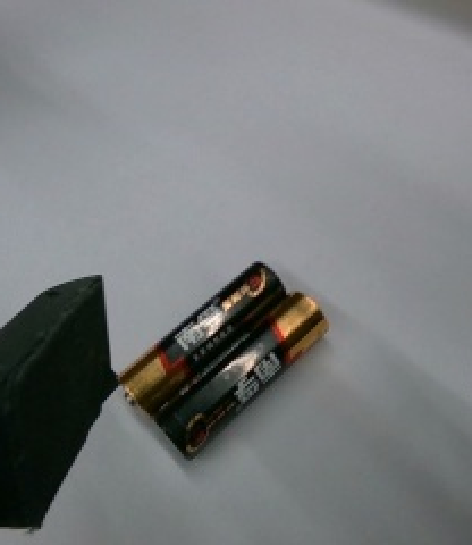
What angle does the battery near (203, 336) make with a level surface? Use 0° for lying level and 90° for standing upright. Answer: 3 degrees.
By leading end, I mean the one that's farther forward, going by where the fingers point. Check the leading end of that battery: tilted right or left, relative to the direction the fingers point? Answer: Right.
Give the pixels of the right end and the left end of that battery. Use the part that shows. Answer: (275, 275) and (128, 401)
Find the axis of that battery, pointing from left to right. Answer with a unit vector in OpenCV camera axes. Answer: (0.75, -0.62, 0.22)
